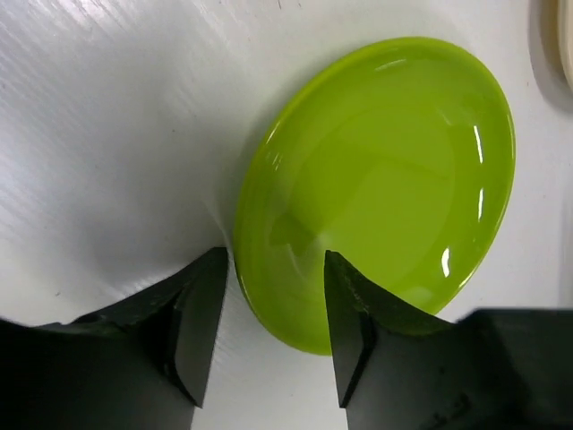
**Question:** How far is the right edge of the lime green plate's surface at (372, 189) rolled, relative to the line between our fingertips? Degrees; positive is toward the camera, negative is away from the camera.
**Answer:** -24

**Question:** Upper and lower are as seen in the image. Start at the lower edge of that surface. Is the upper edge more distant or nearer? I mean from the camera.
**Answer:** nearer

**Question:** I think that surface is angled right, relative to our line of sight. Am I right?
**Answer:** yes

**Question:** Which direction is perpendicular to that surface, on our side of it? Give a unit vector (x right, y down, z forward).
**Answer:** x=0.40, y=0.38, z=-0.84

